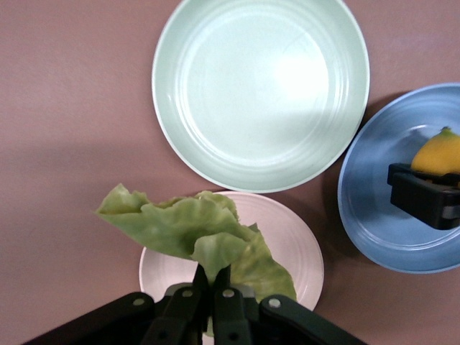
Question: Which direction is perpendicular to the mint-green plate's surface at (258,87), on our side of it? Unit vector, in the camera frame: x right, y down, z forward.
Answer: x=0.01, y=0.22, z=-0.98

